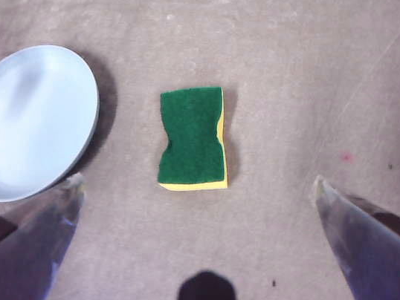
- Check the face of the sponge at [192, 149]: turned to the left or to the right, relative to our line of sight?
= Left
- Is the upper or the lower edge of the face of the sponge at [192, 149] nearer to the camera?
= Lower
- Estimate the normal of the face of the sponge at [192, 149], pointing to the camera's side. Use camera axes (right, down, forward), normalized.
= [-0.20, -0.26, -0.94]
